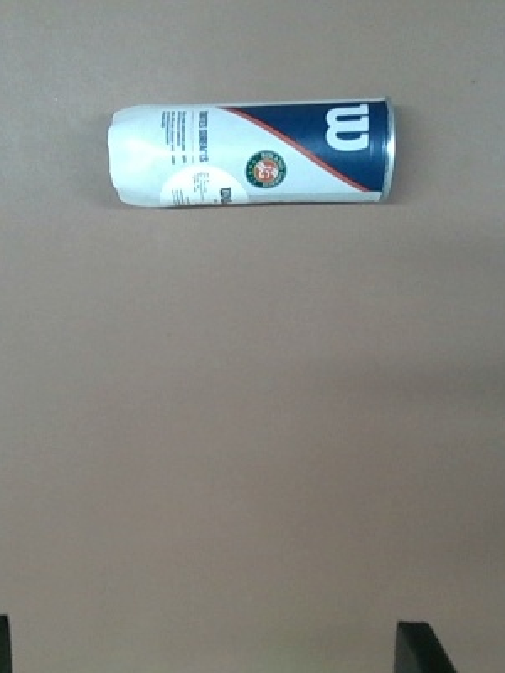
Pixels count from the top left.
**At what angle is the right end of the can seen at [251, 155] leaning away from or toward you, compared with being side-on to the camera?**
2 deg toward me

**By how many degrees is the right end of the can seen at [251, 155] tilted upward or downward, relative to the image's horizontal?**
2 deg upward

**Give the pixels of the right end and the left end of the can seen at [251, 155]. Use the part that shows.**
[394, 149] and [110, 161]

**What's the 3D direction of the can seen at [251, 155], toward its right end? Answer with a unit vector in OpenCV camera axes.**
x=1.00, y=-0.03, z=-0.05

